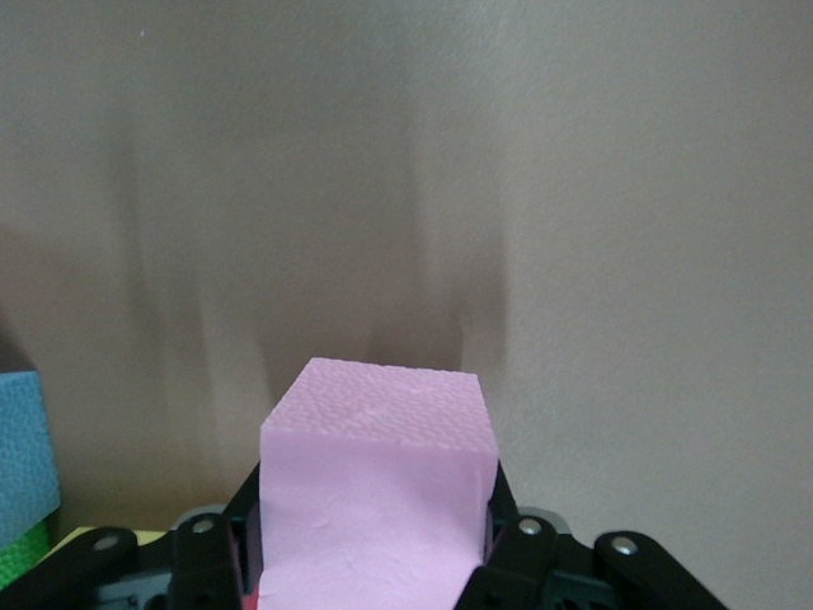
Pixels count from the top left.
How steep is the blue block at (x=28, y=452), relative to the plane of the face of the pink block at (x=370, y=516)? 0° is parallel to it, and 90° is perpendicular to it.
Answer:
2 deg
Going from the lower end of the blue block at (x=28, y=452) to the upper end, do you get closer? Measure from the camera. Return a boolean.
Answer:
True
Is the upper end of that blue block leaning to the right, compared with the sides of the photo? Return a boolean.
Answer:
False
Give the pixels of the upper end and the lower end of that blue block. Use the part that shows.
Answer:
(x=17, y=371) and (x=40, y=535)
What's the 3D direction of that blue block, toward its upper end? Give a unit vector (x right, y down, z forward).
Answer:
x=-0.05, y=-0.99, z=-0.10
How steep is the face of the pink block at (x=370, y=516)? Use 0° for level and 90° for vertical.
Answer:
2 deg
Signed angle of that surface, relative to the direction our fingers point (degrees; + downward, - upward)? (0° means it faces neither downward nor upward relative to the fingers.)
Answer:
3
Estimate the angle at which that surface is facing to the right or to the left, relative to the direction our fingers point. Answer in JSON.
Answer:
{"direction": "none", "degrees": 0}
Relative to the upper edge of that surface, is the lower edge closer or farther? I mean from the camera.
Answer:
Farther
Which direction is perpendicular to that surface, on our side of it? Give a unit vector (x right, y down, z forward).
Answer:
x=-0.01, y=0.14, z=-0.99
